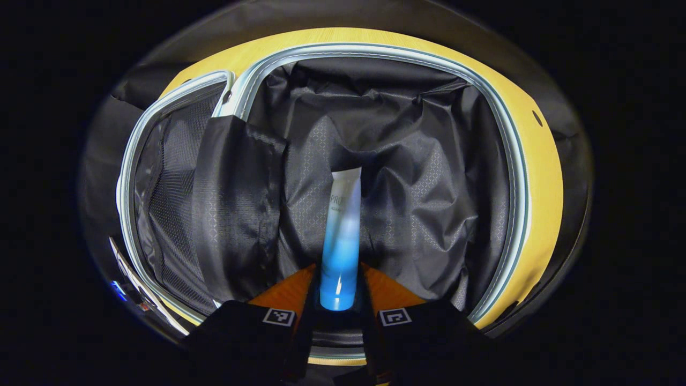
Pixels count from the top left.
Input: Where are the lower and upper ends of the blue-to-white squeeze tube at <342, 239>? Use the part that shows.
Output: <335, 310> and <348, 167>
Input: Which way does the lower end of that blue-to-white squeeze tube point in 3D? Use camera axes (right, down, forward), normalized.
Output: [-0.08, 0.97, -0.21]
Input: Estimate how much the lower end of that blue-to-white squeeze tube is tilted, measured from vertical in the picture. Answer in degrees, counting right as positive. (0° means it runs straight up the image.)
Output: -5
